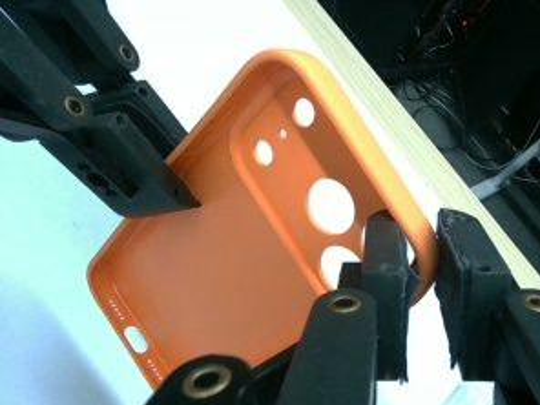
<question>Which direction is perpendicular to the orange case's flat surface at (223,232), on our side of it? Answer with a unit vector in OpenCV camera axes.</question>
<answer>[-0.57, 0.27, -0.78]</answer>
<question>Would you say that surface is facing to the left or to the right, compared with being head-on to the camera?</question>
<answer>left</answer>
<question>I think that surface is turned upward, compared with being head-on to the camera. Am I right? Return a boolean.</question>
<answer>false</answer>
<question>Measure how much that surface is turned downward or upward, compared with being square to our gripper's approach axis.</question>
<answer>down by 1 deg</answer>
